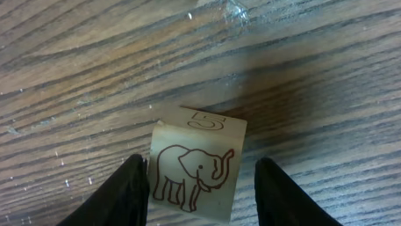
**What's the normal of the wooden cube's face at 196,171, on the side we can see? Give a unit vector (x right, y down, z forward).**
x=-0.12, y=0.06, z=-0.99

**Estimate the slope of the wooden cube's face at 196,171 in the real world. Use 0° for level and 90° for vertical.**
10°

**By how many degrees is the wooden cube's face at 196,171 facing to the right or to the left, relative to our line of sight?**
8° left

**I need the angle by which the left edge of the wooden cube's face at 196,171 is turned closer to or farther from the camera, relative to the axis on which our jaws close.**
5° farther

